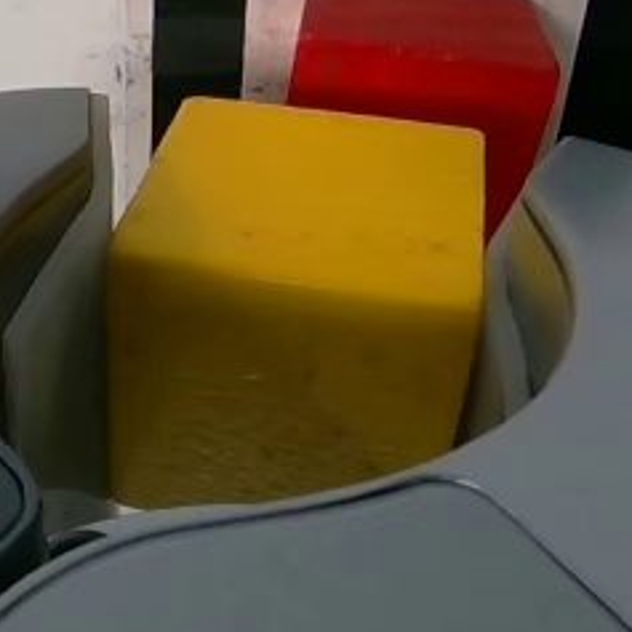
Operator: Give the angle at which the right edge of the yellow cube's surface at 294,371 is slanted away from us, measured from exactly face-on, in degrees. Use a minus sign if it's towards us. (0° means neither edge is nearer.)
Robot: -9
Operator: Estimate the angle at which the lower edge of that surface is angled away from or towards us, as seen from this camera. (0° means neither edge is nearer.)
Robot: Away by 32°.
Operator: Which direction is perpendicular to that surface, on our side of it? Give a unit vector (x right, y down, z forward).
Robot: (-0.11, 0.49, -0.87)
